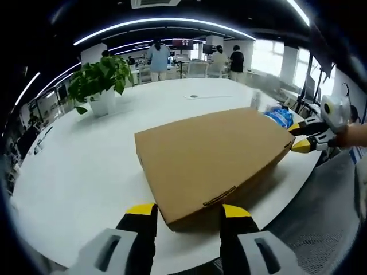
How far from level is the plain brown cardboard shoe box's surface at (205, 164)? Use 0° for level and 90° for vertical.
1 degree.
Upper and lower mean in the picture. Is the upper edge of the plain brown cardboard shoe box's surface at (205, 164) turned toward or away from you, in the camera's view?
Away from me.
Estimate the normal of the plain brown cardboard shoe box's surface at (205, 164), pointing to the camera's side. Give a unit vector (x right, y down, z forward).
(-0.03, -0.78, -0.62)
